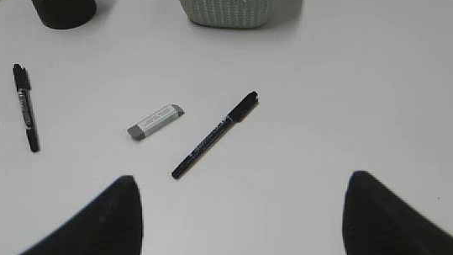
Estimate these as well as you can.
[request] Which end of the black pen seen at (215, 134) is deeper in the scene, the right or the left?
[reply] right
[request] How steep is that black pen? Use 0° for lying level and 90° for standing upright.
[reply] 0°
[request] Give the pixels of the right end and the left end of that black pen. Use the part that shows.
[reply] (257, 94) and (172, 176)
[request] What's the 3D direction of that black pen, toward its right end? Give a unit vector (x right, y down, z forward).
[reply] (0.64, -0.63, 0.44)
